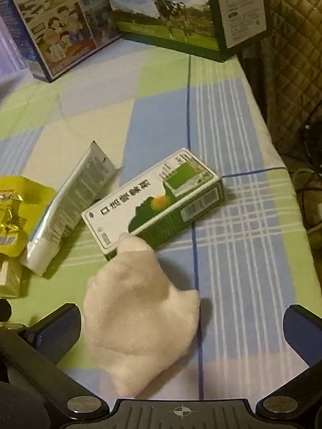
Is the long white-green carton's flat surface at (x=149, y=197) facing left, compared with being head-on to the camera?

Yes

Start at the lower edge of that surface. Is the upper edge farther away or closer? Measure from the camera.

Farther away

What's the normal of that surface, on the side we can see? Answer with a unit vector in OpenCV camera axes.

(-0.27, -0.59, -0.76)

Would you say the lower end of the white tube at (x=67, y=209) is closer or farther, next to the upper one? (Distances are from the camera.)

Closer

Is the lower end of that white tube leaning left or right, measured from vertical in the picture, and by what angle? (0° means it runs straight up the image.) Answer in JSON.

{"direction": "left", "degrees": 33}

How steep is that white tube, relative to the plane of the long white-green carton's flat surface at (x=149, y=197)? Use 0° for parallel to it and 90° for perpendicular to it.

2°

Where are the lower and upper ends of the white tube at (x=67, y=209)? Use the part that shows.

(x=30, y=270) and (x=107, y=150)

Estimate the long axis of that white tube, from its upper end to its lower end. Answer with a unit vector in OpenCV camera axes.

(-0.42, 0.80, -0.42)

